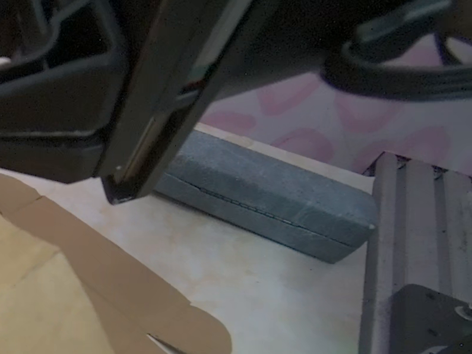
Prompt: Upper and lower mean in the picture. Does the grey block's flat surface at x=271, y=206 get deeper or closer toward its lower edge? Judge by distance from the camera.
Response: deeper

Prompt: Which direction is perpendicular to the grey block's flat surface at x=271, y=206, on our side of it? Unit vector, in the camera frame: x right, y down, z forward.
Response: [-0.01, 0.26, -0.97]

